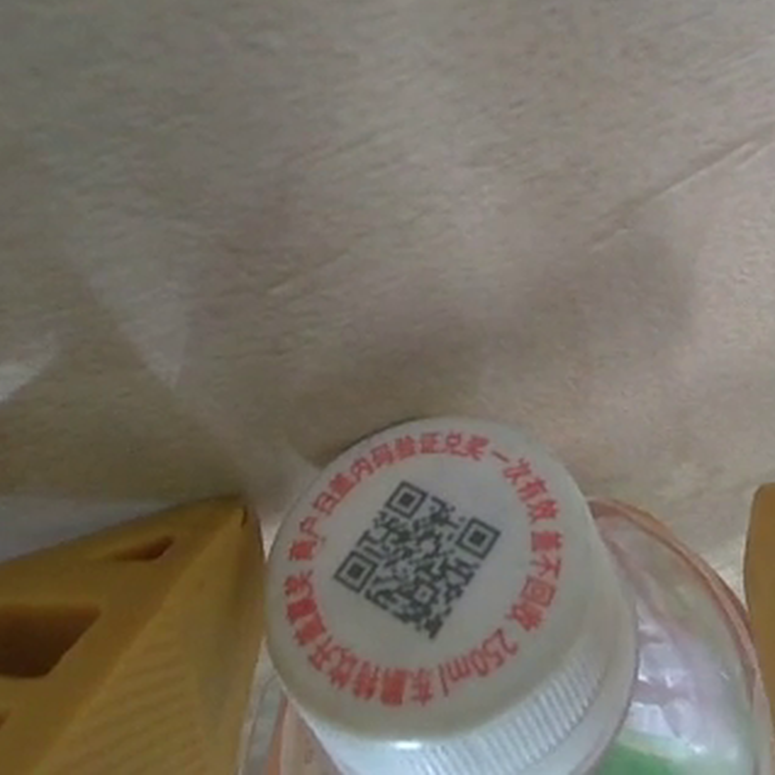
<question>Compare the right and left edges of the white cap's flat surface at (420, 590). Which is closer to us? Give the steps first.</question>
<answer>Normal (right, down, forward): (-0.22, -0.59, -0.78)
Result: The right edge.</answer>
